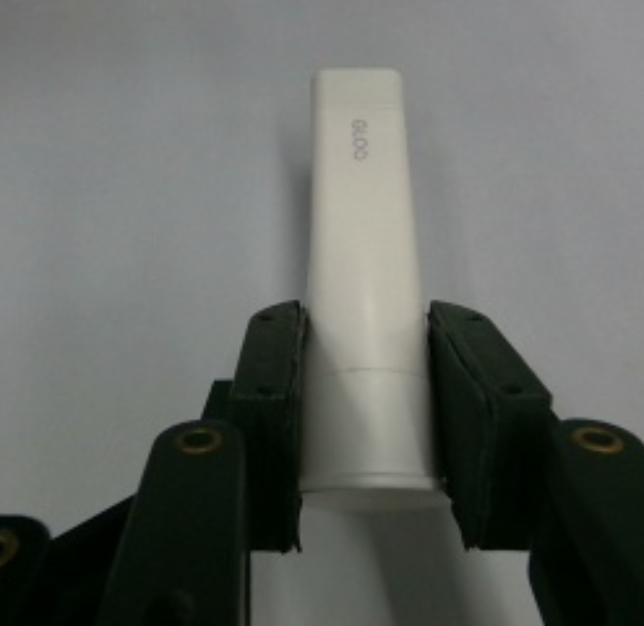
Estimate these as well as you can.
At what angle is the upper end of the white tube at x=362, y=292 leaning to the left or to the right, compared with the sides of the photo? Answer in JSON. {"direction": "left", "degrees": 1}
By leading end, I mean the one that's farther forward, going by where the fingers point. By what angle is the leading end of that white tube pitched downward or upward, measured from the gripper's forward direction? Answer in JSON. {"direction": "up", "degrees": 47}
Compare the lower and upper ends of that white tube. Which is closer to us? Lower.
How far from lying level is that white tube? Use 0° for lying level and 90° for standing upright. 1 degree.
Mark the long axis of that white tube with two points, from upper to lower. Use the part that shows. x=357, y=69 and x=367, y=510
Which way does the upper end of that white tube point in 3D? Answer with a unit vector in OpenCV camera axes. (0.01, -0.90, 0.43)
